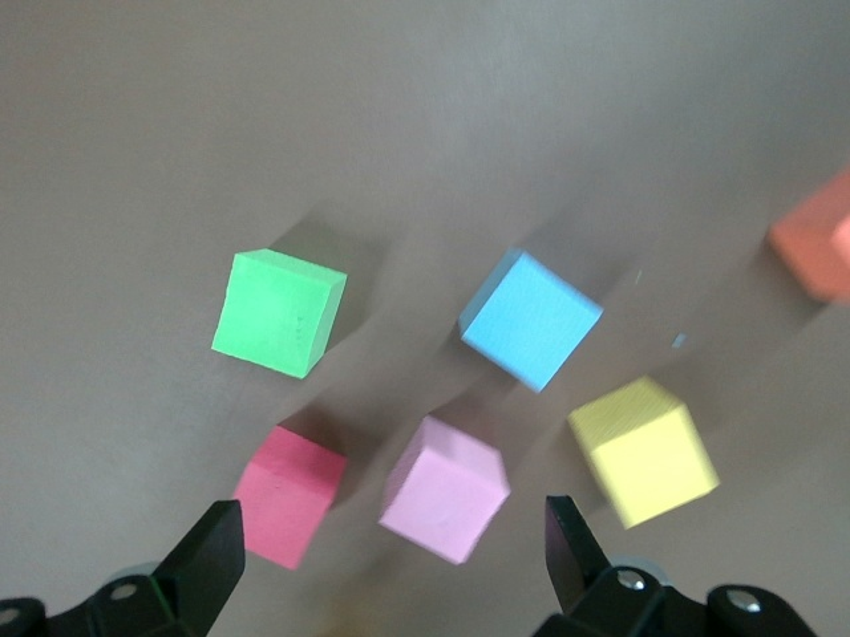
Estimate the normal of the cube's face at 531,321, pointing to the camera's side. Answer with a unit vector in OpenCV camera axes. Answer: [-0.03, 0.21, -0.98]
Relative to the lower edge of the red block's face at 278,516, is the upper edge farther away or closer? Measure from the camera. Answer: Closer
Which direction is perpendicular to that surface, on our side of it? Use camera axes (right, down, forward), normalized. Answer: [-0.03, 0.15, -0.99]
